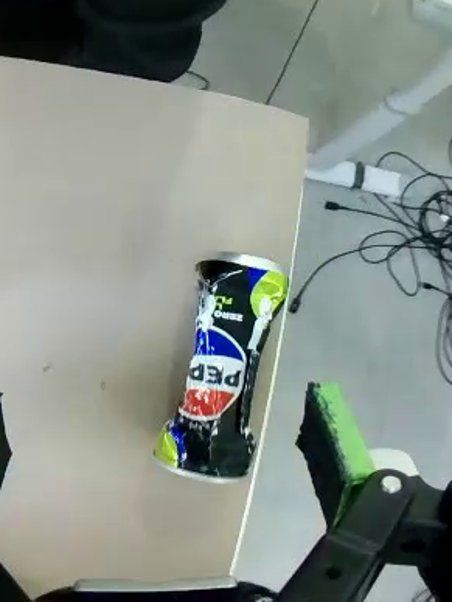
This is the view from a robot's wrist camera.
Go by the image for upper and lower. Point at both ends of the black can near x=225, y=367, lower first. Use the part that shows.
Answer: x=200, y=478 and x=248, y=255
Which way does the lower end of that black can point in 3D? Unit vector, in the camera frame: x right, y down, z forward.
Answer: x=-0.20, y=0.98, z=-0.06
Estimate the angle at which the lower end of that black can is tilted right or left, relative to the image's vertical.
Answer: Left by 12 degrees
